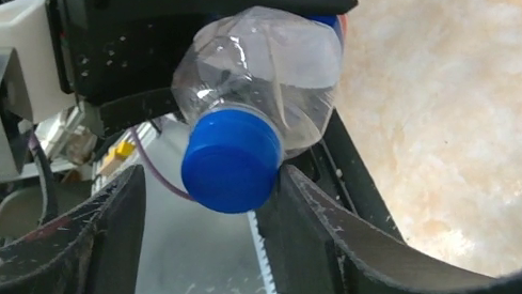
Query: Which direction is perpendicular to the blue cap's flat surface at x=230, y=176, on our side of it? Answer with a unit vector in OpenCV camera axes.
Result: (-0.09, 0.52, -0.85)
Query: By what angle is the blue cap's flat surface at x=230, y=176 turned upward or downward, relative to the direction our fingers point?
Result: 22° up
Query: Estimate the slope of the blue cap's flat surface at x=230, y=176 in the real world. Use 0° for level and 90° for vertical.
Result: 68°
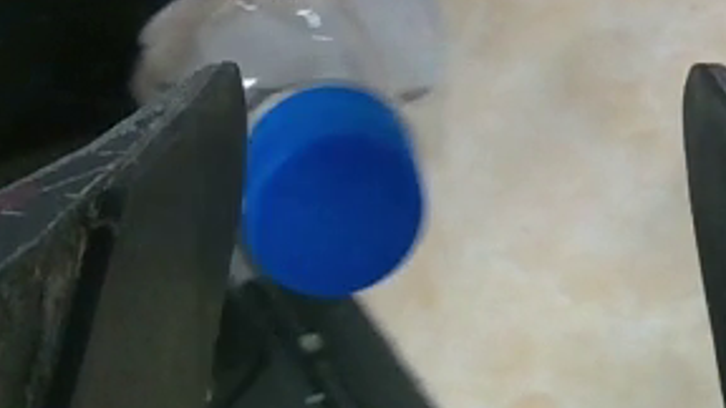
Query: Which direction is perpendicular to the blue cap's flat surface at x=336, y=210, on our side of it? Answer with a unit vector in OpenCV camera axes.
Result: (0.14, 0.39, -0.91)
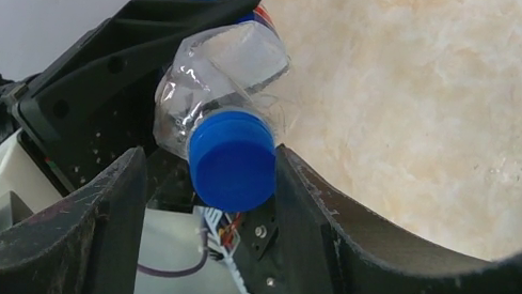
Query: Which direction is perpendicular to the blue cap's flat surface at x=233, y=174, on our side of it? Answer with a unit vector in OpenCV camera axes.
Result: (0.11, 0.49, -0.86)
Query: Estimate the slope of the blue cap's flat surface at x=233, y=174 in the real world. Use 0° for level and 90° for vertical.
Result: 71°
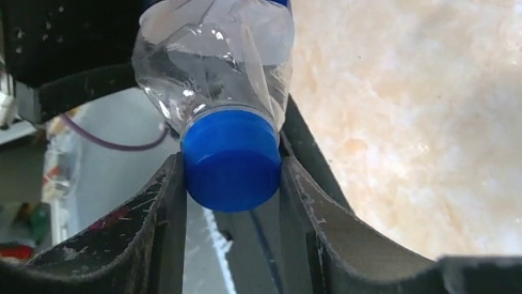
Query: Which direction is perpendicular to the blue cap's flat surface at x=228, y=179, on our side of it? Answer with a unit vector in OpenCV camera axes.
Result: (0.11, 0.56, -0.82)
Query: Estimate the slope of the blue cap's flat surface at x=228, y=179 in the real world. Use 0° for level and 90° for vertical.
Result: 69°
